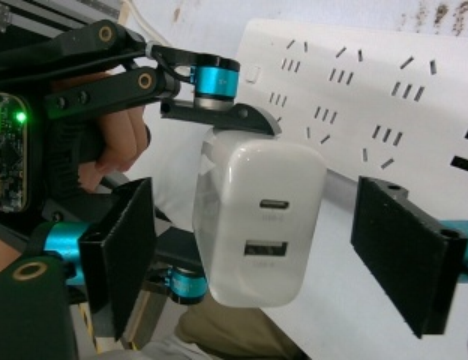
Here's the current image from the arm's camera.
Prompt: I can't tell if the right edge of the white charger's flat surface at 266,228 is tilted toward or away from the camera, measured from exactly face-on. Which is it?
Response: away from the camera

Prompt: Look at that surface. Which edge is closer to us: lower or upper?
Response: the upper edge

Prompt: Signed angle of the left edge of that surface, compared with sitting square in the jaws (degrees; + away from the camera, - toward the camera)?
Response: -5

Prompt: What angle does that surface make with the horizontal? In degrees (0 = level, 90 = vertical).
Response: 55 deg

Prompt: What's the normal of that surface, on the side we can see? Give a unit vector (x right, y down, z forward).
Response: x=0.13, y=0.27, z=-0.95

